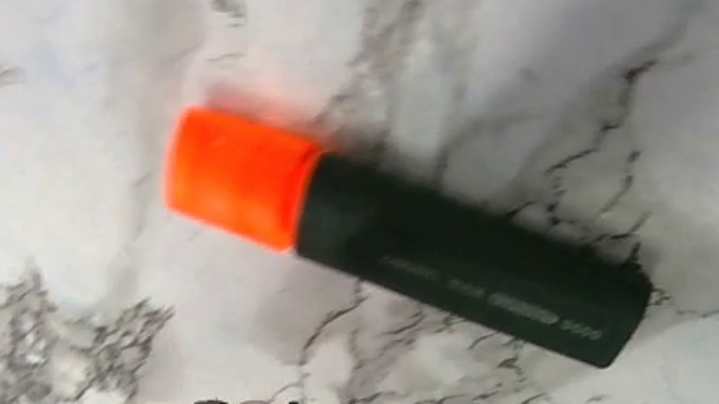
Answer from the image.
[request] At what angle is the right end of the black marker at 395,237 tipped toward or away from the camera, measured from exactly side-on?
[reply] 6 degrees toward the camera.
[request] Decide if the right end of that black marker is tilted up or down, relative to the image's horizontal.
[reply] Down.
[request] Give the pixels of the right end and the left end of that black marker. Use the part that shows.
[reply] 635,335 and 168,146
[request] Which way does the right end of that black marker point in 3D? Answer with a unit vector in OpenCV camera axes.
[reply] x=0.92, y=0.37, z=-0.16
